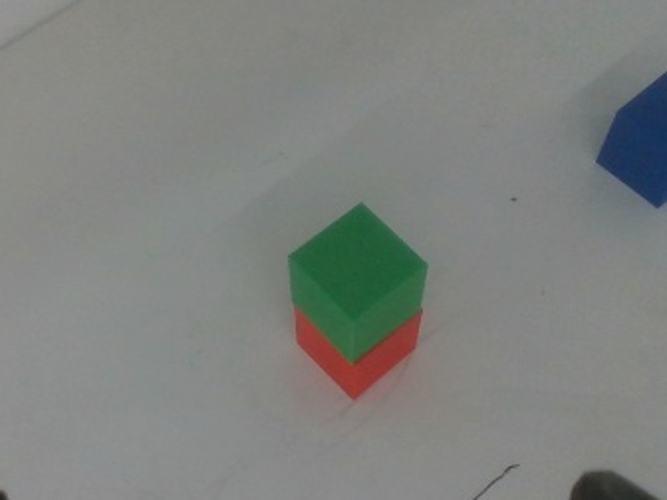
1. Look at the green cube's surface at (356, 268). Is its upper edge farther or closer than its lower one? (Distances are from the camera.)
Farther
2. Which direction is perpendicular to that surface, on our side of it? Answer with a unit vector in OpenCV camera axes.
(-0.06, -0.40, -0.91)
